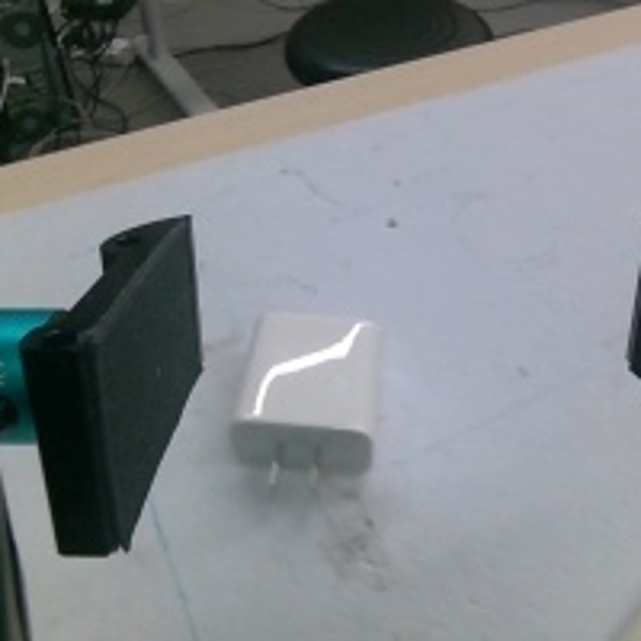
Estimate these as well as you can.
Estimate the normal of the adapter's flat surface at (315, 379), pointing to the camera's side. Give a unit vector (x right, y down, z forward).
(-0.01, -0.70, -0.71)

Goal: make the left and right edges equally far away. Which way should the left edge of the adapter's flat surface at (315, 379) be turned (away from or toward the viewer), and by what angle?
Turn it toward the viewer by 1 deg.

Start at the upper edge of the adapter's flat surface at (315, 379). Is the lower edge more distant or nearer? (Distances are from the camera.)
Nearer.

